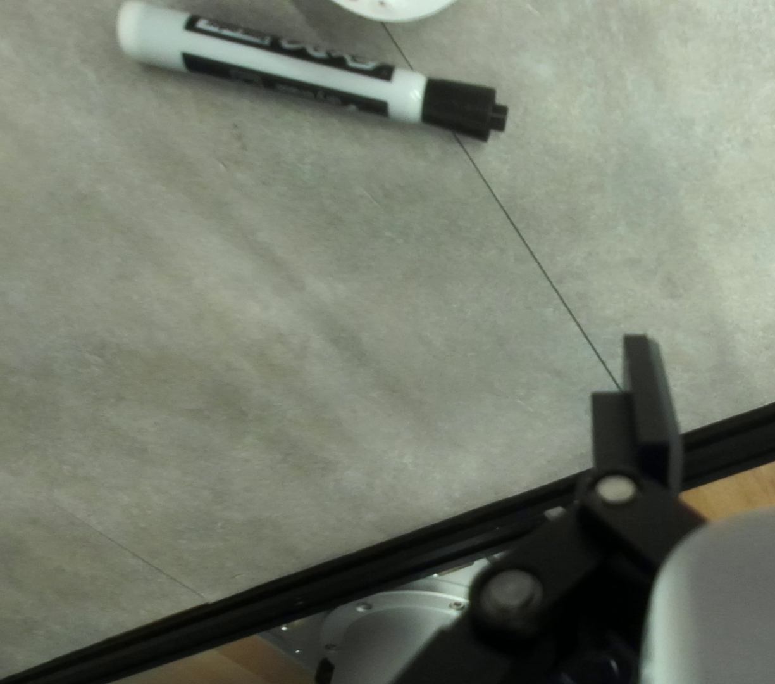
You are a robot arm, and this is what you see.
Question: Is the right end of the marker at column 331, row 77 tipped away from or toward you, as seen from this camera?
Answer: toward me

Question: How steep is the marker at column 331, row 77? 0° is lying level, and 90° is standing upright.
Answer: 0 deg

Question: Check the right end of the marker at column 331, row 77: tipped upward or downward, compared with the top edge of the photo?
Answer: downward

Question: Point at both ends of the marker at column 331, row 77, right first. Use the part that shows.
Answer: column 506, row 117 and column 117, row 28

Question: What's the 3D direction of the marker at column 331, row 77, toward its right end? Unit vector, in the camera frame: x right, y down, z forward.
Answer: x=0.98, y=0.18, z=-0.13

